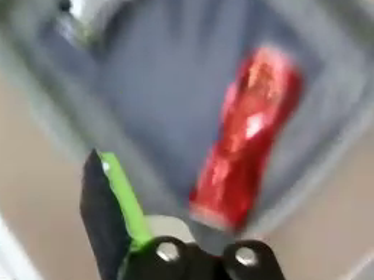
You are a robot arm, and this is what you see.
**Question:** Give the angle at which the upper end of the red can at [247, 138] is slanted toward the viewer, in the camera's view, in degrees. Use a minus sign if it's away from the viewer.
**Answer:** -7

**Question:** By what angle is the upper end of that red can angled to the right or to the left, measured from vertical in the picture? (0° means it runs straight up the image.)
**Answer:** 22° right

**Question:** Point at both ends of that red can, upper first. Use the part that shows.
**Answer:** [279, 49] and [208, 224]

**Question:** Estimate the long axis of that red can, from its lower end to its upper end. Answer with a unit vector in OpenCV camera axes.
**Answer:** (0.40, -0.91, 0.08)

